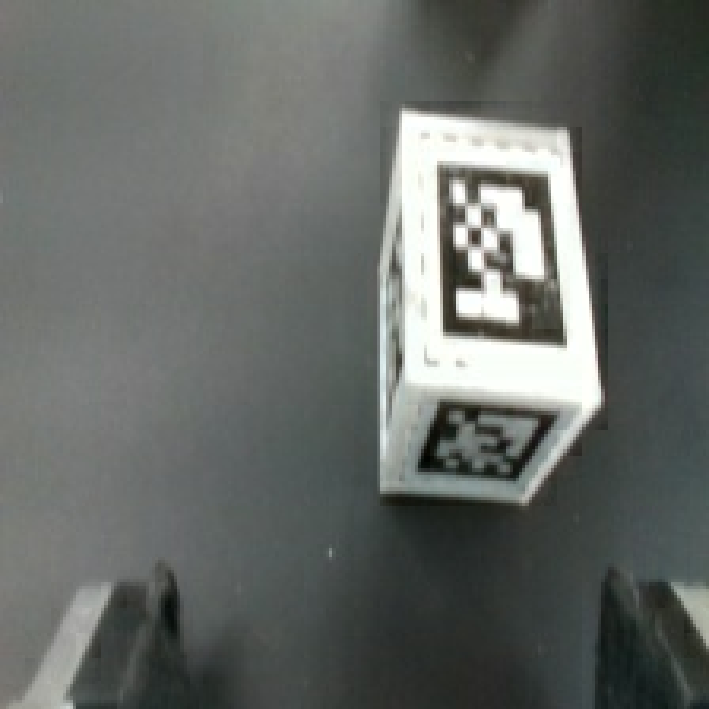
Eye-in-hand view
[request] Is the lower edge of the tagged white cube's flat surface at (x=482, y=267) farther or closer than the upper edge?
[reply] Closer.
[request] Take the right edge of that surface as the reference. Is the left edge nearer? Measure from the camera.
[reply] Yes.
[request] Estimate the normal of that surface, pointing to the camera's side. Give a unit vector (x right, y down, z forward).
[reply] (0.08, -0.44, -0.89)
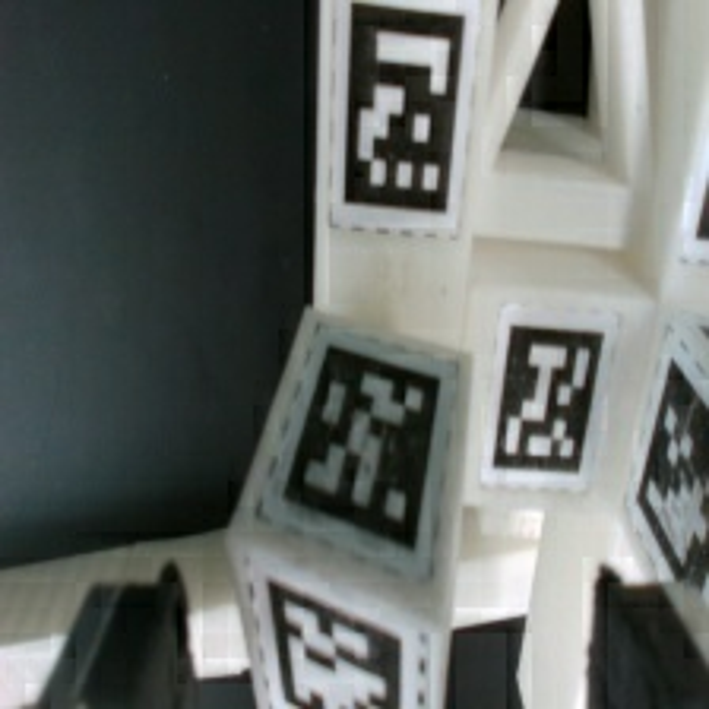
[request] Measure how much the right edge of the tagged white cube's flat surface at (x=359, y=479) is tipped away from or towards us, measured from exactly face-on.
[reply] Towards by 5 deg.
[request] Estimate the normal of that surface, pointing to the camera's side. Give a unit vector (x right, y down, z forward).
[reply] (-0.07, -0.73, -0.68)
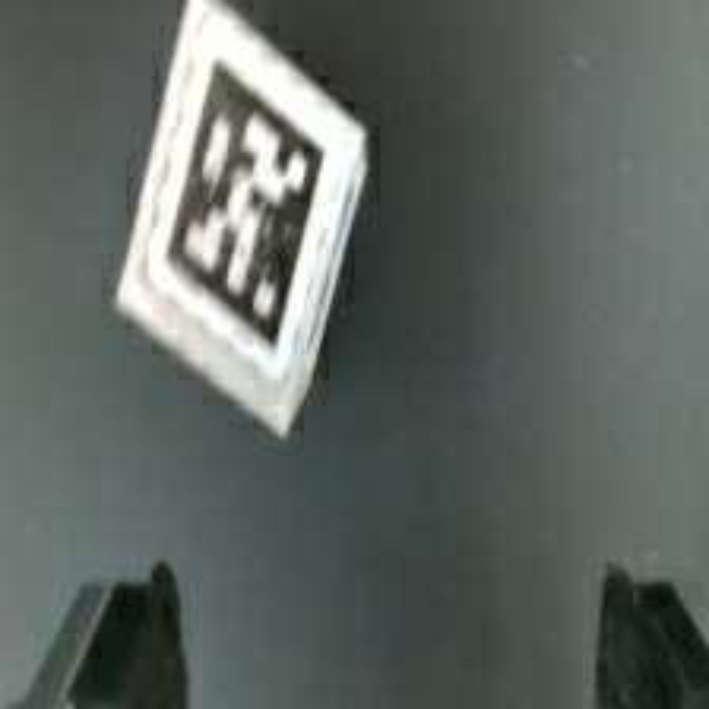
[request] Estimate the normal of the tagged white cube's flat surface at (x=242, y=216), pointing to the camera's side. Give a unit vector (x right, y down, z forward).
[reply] (-0.04, 0.11, -0.99)
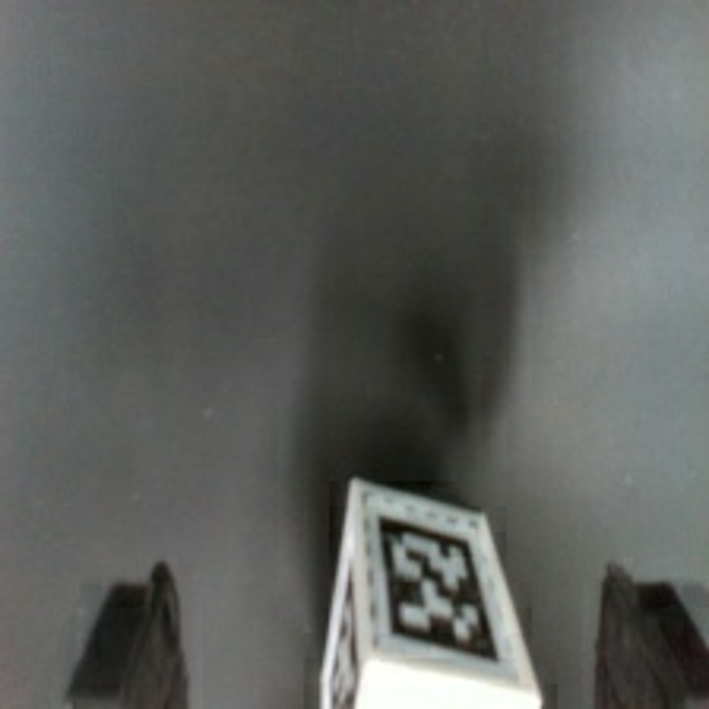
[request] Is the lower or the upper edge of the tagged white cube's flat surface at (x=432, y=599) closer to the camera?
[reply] Lower.
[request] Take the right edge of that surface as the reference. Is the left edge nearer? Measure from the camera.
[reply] Yes.
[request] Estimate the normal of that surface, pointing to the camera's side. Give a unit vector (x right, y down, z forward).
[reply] (0.21, -0.90, -0.38)
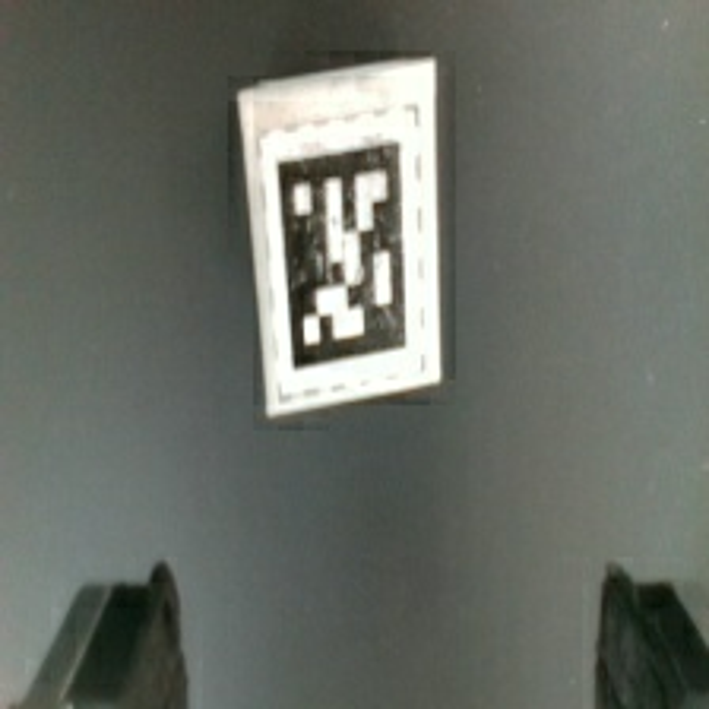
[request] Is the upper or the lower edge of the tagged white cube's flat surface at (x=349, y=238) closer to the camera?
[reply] Upper.
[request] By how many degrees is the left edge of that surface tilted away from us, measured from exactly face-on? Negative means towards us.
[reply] -3
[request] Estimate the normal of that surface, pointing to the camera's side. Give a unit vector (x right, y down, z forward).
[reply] (0.05, 0.30, -0.95)
